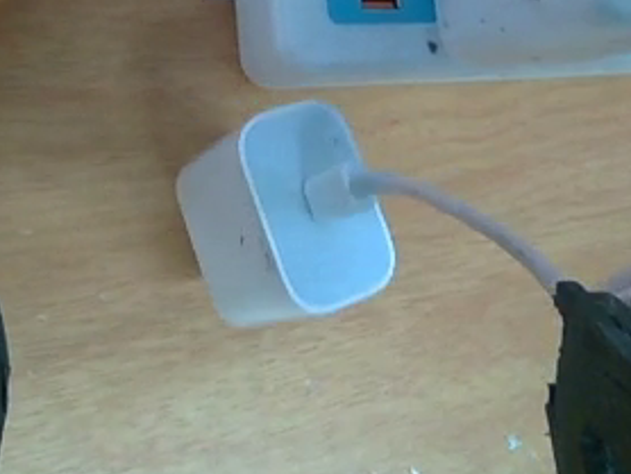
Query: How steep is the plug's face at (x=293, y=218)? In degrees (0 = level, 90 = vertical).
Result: 2°
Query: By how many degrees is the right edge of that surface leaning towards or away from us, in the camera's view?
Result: Away by 24°
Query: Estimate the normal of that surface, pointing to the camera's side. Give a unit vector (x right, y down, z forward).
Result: [0.43, -0.03, -0.90]
